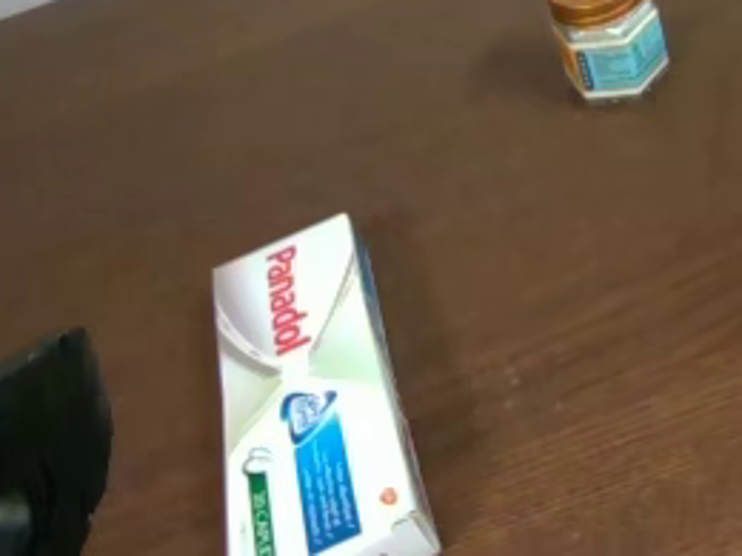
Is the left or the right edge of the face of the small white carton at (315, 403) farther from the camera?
Left.
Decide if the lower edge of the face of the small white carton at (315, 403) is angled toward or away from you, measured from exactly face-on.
Toward.
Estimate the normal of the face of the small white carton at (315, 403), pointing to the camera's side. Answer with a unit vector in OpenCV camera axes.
(-0.39, -0.62, -0.68)
